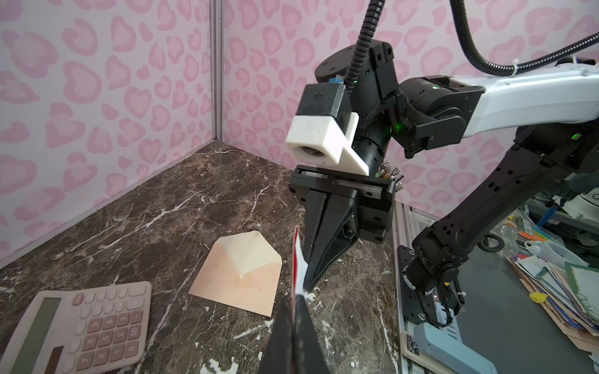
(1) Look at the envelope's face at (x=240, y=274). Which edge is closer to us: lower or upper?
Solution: the lower edge
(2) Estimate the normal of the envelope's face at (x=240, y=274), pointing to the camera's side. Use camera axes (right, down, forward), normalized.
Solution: (0.23, -0.78, -0.59)
